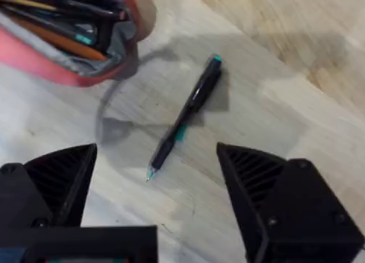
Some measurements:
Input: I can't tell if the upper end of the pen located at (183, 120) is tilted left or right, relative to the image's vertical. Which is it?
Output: right
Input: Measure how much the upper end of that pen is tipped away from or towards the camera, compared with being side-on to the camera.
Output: 11° towards
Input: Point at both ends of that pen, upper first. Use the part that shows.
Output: (223, 58) and (145, 179)
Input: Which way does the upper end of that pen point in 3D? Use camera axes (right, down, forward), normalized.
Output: [0.53, -0.82, -0.21]
